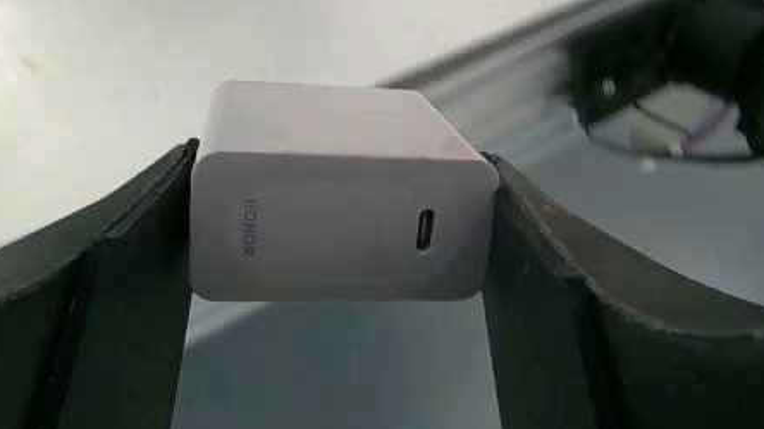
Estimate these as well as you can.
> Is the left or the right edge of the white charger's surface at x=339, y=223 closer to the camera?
left
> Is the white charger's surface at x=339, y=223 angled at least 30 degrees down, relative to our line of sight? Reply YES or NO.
NO
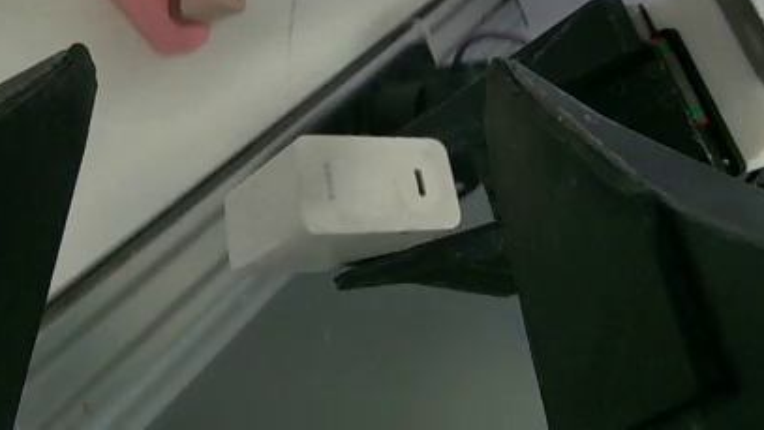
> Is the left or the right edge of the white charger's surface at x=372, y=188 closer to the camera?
left
